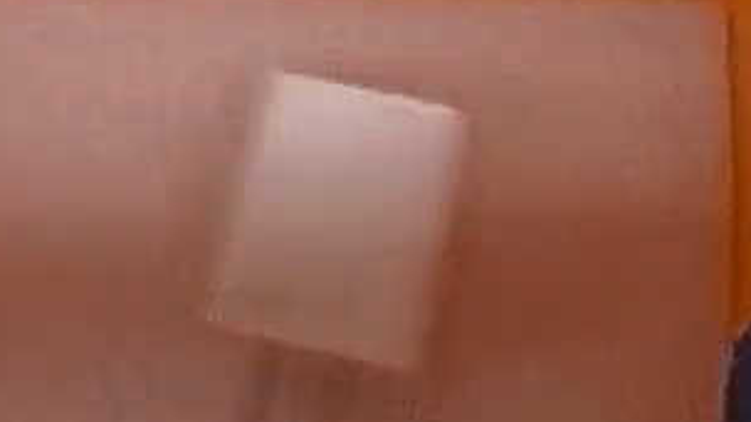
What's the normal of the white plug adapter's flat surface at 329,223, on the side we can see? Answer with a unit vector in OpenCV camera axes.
(-0.04, -0.28, -0.96)
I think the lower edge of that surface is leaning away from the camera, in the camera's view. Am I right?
nope
